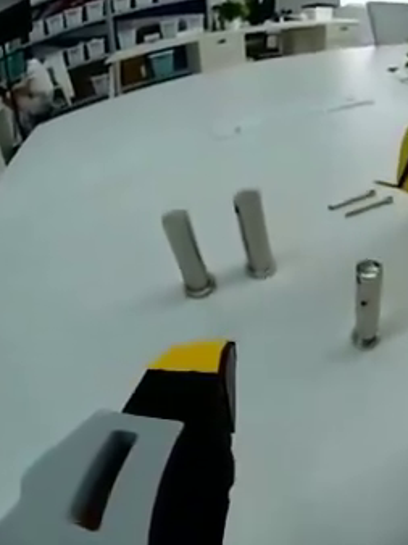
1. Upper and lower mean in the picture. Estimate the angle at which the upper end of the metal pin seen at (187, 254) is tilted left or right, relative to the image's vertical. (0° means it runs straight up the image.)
20 deg left
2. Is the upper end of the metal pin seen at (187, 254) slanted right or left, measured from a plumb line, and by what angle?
0 deg
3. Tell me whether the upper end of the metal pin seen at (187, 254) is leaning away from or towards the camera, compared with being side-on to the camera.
Towards
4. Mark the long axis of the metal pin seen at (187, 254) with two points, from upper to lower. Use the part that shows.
(172, 211) and (204, 296)
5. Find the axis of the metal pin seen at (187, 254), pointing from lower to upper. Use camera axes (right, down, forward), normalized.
[-0.26, -0.73, -0.64]
